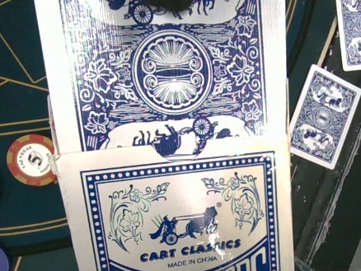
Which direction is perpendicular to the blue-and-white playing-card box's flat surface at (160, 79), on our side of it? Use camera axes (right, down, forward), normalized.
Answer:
[0.12, -0.04, -0.99]
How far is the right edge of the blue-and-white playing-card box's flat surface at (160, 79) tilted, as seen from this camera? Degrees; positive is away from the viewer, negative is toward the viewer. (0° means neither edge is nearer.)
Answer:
4
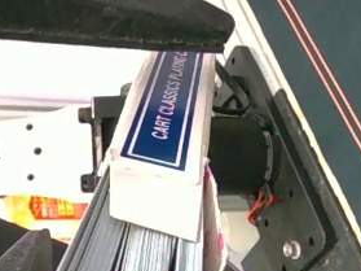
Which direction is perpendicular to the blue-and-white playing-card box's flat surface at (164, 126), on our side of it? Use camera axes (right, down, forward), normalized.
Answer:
[0.11, -0.80, -0.59]
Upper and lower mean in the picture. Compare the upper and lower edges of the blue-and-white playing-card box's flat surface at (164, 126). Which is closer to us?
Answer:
Lower.
